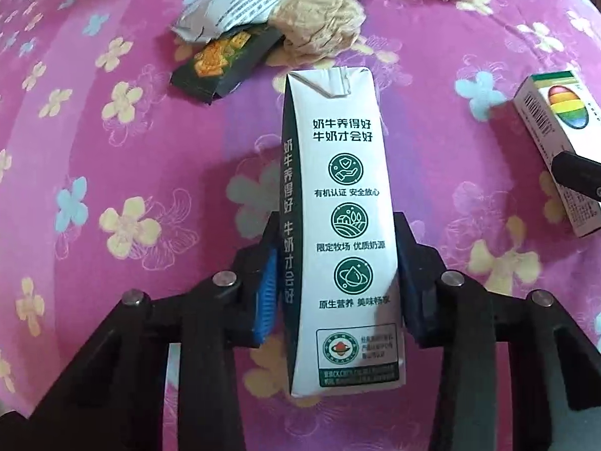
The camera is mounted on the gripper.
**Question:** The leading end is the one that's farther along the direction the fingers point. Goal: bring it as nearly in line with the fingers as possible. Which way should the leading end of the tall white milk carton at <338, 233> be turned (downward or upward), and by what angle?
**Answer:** Turn it 48 degrees down

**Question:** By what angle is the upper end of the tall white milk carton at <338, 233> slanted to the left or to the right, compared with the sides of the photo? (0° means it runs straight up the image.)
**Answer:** 4 degrees left

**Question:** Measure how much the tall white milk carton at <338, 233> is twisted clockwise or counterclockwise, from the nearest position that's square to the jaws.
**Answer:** 4 degrees CCW

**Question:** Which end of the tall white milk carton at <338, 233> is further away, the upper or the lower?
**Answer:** Upper

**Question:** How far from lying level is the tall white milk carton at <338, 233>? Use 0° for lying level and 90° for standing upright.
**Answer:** 3 degrees

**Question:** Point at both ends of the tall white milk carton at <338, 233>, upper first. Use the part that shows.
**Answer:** <328, 67> and <349, 395>

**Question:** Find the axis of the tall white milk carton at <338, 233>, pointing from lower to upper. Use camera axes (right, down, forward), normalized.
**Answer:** (-0.02, -0.98, 0.19)

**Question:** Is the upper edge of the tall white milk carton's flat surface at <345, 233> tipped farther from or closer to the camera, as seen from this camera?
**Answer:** Farther

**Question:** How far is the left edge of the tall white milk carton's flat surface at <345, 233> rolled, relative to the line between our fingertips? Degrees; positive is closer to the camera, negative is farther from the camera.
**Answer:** 3

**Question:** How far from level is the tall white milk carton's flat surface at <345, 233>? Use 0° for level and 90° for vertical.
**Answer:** 4 degrees

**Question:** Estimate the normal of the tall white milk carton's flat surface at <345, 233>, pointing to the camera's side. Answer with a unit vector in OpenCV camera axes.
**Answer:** (-0.04, -0.20, -0.98)

